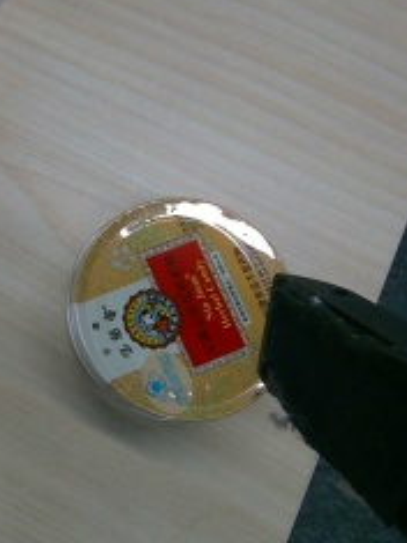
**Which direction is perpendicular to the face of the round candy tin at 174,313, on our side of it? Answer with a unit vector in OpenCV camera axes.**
[0.38, -0.19, -0.91]

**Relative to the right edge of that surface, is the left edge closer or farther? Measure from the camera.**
Closer

